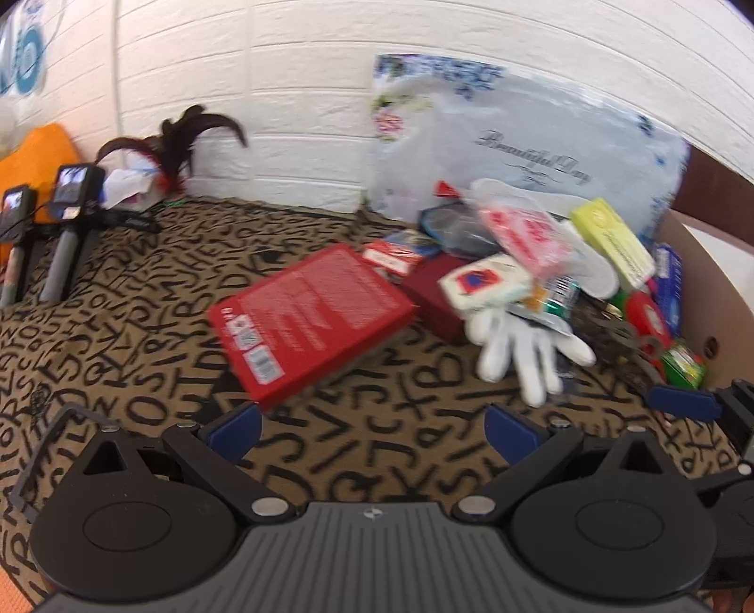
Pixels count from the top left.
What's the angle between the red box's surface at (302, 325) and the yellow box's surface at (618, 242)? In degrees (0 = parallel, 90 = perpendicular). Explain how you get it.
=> Normal (right, down, forward): x=-0.01, y=-0.65, z=-0.76
Other normal: x=-0.06, y=-0.41, z=-0.91
Result: 16°
